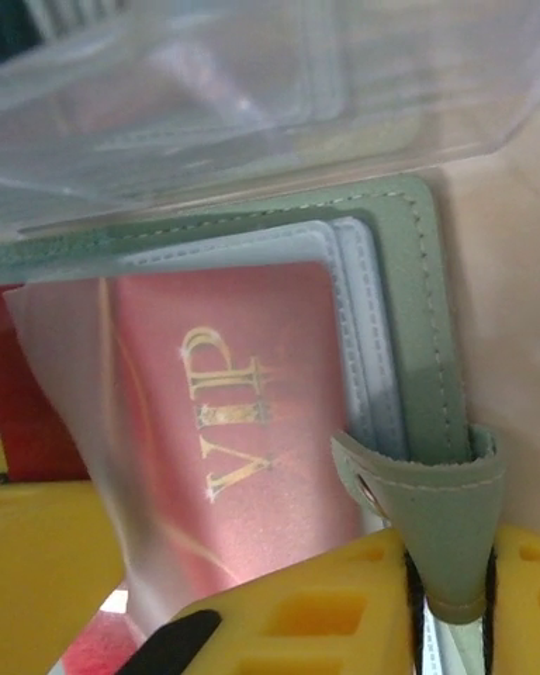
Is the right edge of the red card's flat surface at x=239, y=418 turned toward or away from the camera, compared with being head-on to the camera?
Toward
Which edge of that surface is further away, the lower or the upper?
Lower
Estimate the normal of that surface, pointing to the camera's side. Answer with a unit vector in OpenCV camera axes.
(-0.45, 0.17, -0.88)
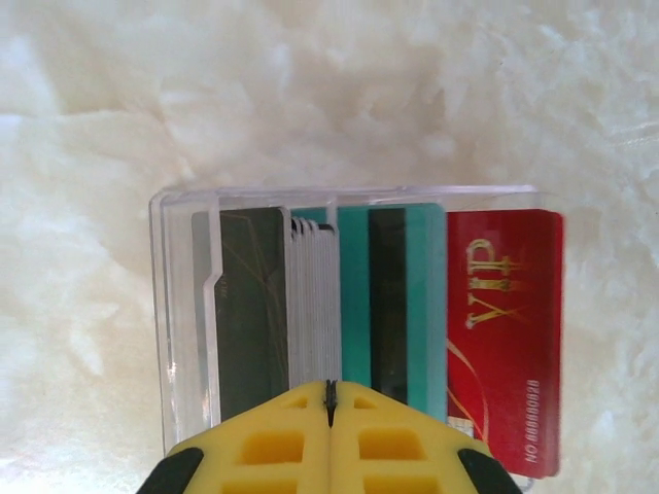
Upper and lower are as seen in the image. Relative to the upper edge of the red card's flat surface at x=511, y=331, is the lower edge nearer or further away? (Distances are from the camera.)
Further away
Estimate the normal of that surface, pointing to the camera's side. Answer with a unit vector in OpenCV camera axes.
(-0.51, 0.11, -0.85)
